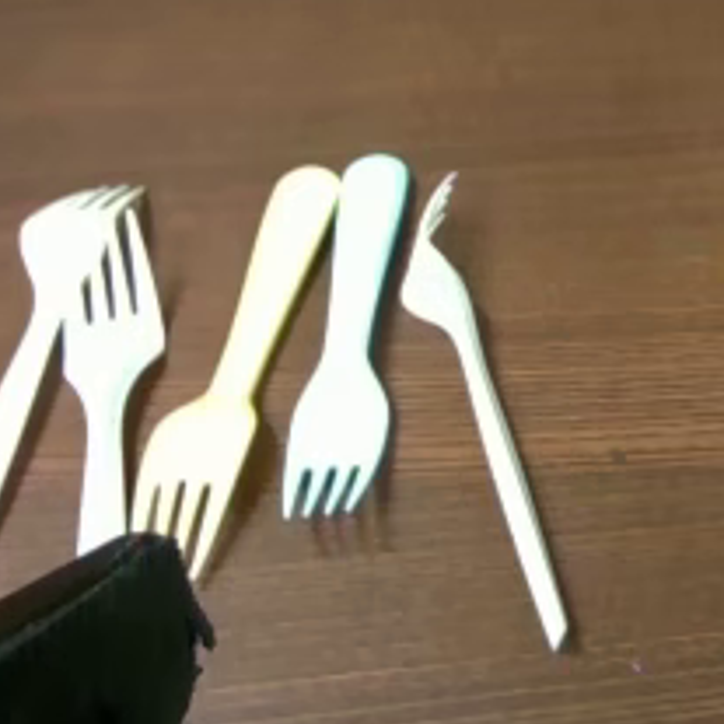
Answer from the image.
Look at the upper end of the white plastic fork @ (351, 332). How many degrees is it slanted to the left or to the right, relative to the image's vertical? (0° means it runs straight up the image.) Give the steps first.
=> Ends: upper (375, 154); lower (326, 518)
Result: 8° right
